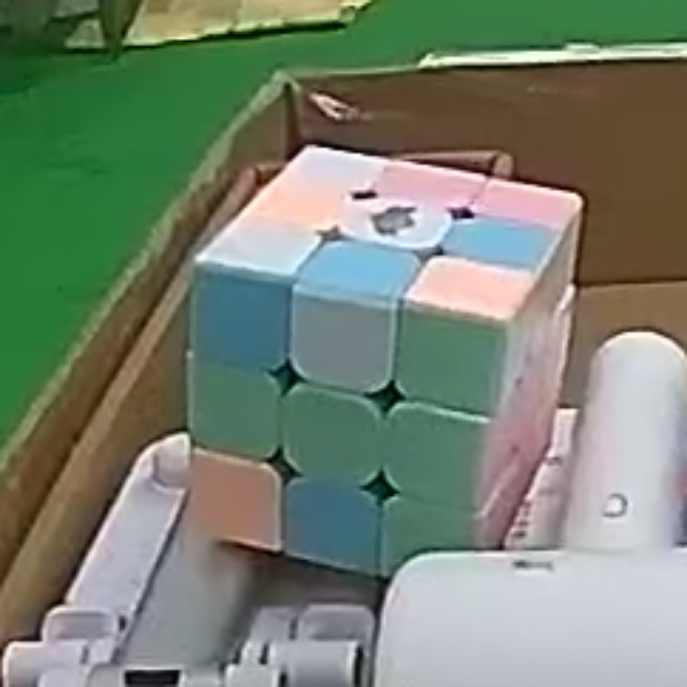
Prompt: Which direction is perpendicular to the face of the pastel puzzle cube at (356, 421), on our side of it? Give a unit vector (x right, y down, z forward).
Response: x=-0.32, y=0.41, z=-0.85

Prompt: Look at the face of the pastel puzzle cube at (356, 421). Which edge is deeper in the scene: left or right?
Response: Left

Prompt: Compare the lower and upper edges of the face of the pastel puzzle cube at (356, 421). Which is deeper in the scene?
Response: Lower

